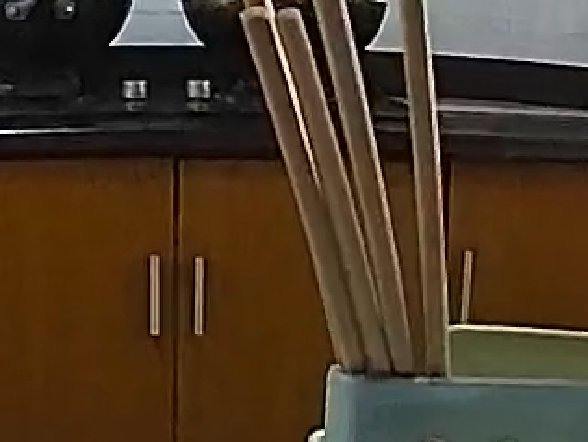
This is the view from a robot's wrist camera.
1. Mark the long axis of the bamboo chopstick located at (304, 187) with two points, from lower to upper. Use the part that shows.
(354, 370) and (249, 5)
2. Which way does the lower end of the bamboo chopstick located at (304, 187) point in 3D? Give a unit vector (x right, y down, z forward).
[0.23, 0.82, 0.52]
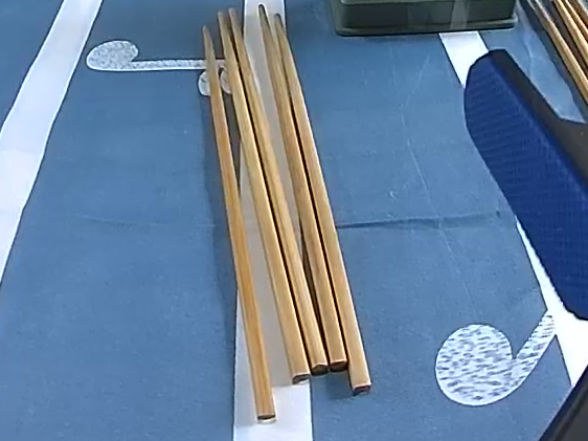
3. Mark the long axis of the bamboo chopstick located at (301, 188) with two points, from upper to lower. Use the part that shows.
(263, 4) and (337, 369)
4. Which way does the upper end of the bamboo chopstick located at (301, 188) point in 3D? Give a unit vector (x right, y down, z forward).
[-0.14, -0.77, 0.62]
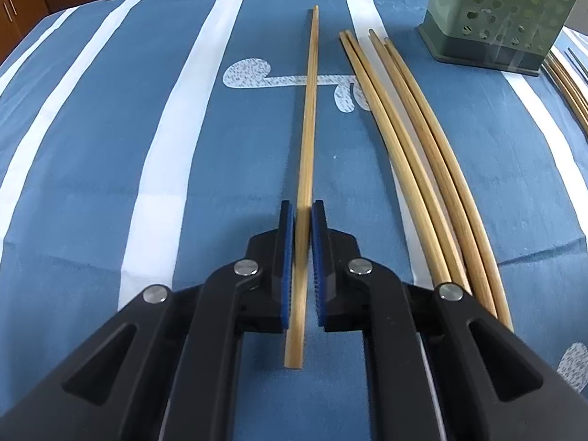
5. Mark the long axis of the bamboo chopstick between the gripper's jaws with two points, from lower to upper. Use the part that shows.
(293, 368) and (315, 5)
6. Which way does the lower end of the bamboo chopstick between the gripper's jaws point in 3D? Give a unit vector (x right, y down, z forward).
[-0.07, 0.92, -0.39]
